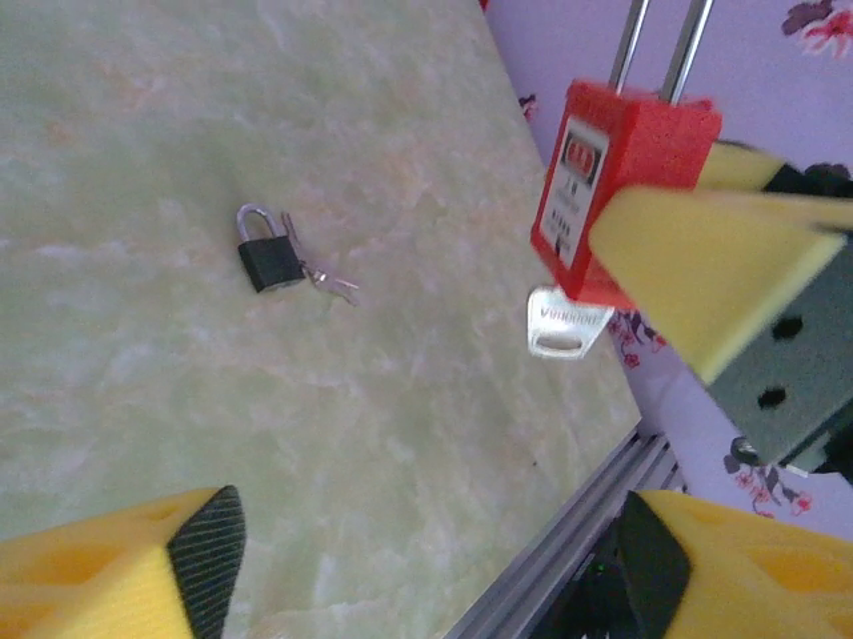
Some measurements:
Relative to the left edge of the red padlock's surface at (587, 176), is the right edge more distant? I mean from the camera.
No.

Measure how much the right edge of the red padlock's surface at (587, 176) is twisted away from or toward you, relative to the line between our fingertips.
78 degrees toward.

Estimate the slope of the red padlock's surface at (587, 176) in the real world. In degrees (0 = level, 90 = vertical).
54 degrees.

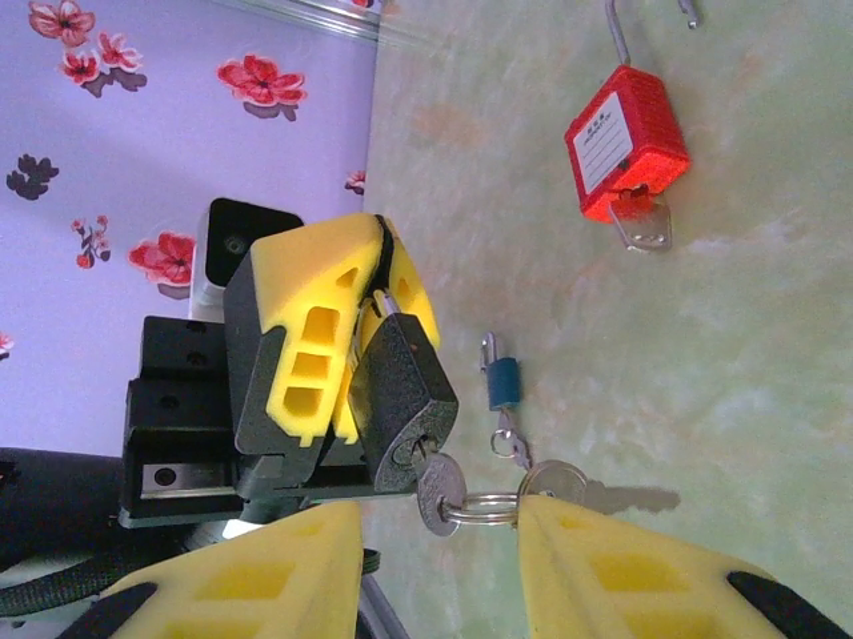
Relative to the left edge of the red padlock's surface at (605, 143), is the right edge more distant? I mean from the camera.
No.

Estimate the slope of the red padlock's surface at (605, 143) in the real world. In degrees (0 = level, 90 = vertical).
1 degree.

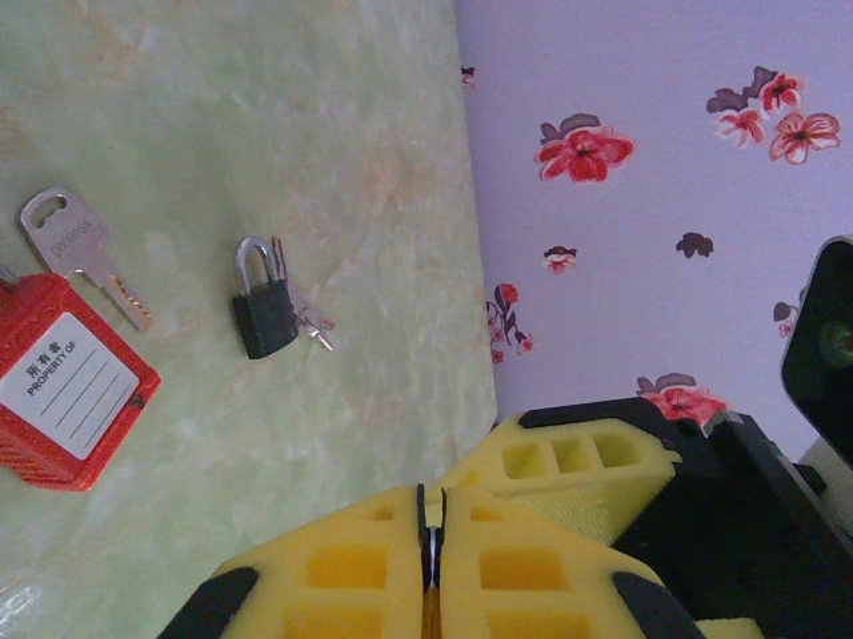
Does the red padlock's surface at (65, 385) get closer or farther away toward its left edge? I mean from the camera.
Closer.

